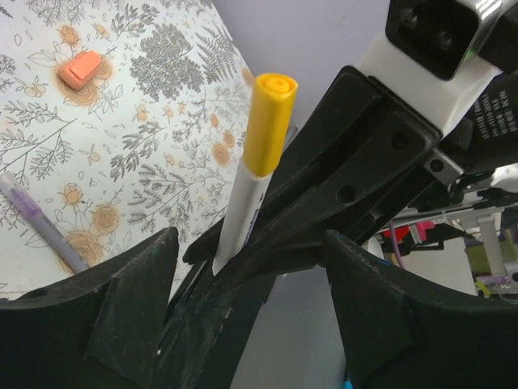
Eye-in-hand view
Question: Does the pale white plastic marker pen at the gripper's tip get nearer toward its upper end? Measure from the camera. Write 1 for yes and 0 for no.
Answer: 1

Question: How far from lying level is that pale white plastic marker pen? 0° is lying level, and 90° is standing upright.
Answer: 47 degrees

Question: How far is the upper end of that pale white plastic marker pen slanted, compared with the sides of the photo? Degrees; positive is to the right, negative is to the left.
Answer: 18

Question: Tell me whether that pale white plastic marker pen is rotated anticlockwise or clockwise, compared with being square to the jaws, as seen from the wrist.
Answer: clockwise

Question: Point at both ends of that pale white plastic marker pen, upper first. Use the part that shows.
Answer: x=285, y=75 and x=221, y=276

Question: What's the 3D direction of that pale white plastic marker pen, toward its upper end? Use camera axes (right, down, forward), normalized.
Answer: [0.23, -0.62, -0.75]

